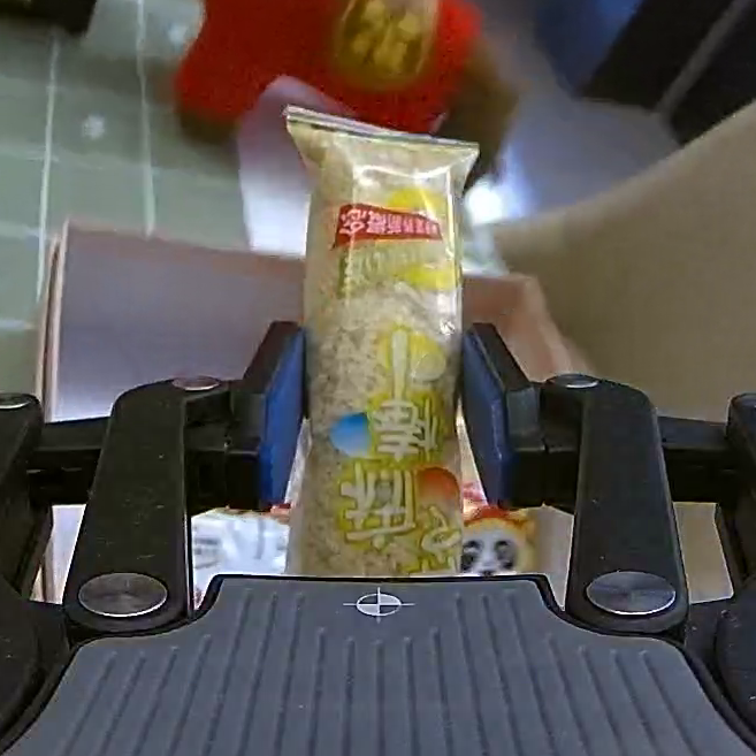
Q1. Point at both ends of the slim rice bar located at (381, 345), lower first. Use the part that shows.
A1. (374, 578) and (386, 111)

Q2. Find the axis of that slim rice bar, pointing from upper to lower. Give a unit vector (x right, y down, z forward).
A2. [-0.03, 0.97, -0.24]

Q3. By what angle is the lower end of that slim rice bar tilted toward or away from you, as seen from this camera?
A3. toward me by 17°

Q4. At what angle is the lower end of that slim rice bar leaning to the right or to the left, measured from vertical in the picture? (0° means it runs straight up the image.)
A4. to the left by 1°

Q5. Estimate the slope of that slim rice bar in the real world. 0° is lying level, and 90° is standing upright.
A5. 18°

